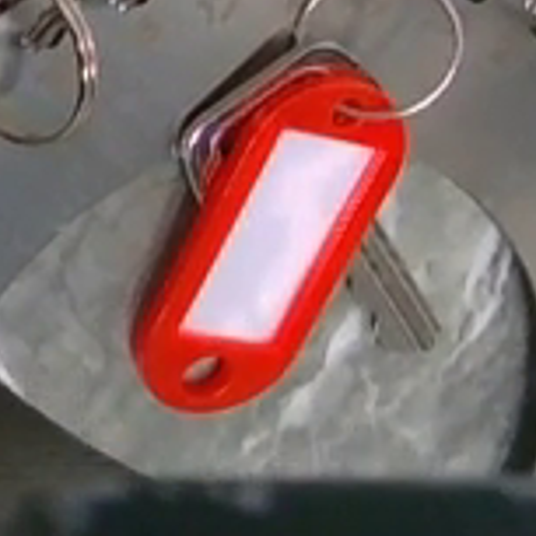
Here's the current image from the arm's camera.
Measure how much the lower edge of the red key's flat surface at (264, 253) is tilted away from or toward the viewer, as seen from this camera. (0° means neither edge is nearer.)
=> 35° away
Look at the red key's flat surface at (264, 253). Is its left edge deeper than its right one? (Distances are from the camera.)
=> no
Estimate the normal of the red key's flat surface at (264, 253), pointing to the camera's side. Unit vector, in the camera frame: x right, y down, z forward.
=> (0.44, 0.52, -0.73)
